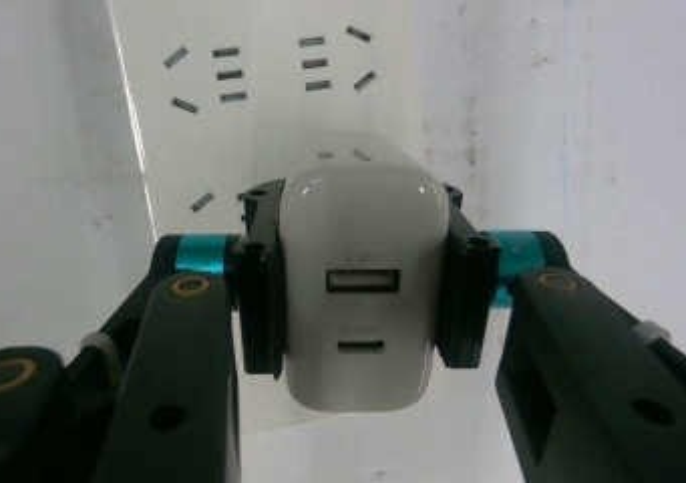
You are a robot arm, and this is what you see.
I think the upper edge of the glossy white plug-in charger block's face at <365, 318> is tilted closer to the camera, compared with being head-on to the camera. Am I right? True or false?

true

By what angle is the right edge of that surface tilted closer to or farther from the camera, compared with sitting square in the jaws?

0 deg

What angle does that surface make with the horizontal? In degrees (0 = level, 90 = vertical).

14 deg

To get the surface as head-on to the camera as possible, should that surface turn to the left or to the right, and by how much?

turn it 8 deg left

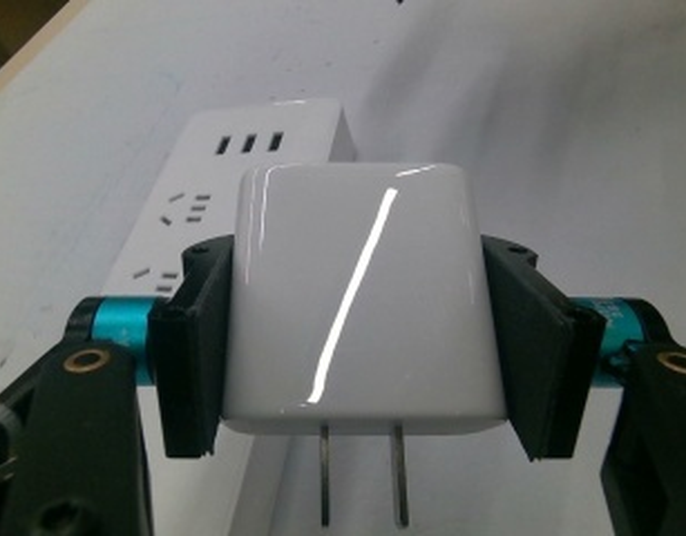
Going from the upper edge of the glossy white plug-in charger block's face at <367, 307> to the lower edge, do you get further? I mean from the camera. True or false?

false

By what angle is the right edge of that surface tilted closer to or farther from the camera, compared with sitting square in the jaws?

0 deg

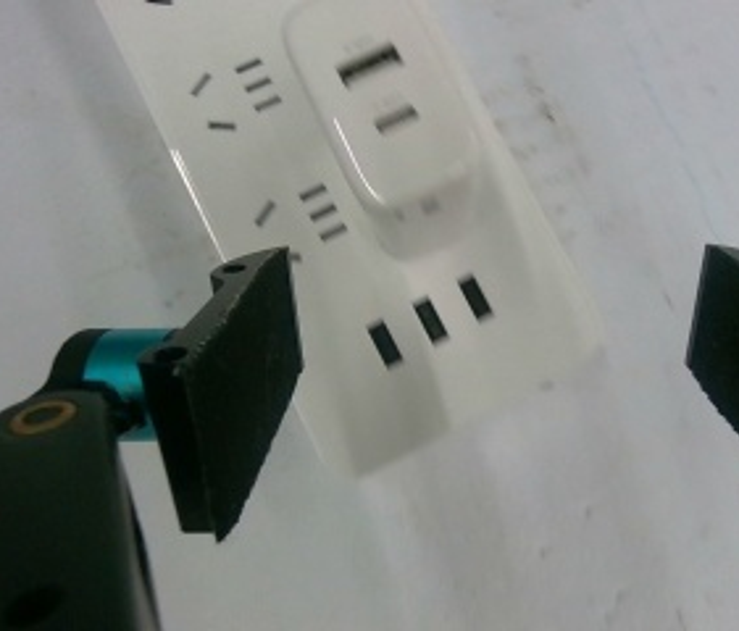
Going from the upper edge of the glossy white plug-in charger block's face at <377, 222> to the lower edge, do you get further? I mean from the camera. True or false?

false

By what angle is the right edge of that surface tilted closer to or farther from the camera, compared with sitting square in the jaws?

4 deg farther

